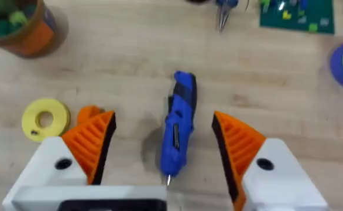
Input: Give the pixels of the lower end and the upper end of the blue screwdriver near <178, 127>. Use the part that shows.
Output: <167, 185> and <188, 72>
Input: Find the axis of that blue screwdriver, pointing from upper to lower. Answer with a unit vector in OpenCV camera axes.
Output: (-0.19, 0.95, -0.26)
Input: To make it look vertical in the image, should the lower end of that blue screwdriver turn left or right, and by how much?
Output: Turn it 11 degrees right.
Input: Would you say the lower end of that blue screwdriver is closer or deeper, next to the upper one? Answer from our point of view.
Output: Closer.
